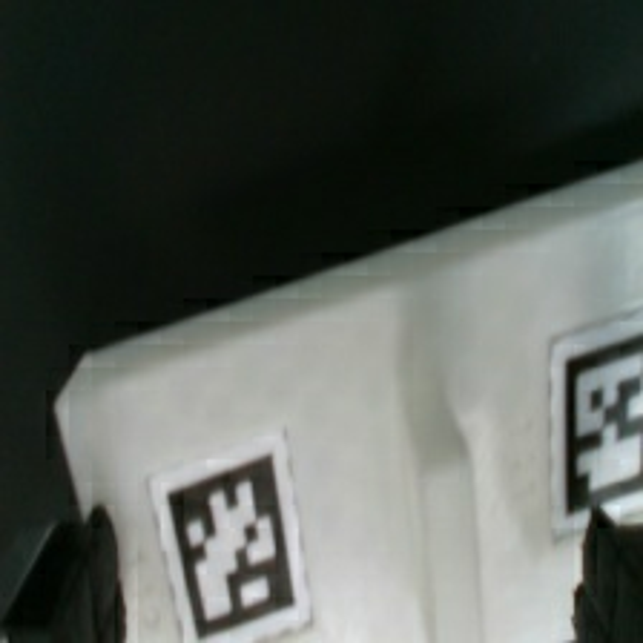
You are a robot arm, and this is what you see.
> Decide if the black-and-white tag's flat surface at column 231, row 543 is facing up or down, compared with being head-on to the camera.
down
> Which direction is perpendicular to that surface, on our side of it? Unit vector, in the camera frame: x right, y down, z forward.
x=0.06, y=0.34, z=-0.94
